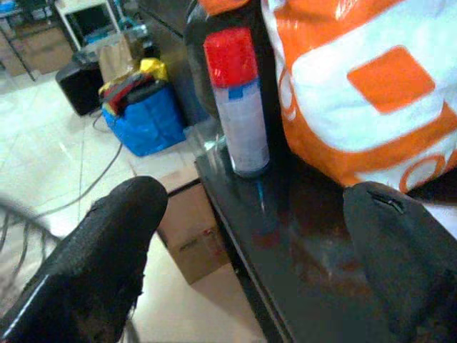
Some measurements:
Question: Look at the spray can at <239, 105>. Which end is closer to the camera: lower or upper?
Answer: Upper.

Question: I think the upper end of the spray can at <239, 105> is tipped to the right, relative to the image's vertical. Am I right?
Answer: No.

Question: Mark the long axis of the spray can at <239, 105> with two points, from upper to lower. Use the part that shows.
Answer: <224, 29> and <252, 174>

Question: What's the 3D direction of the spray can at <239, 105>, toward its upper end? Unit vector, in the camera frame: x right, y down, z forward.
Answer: [-0.19, -0.76, -0.62]

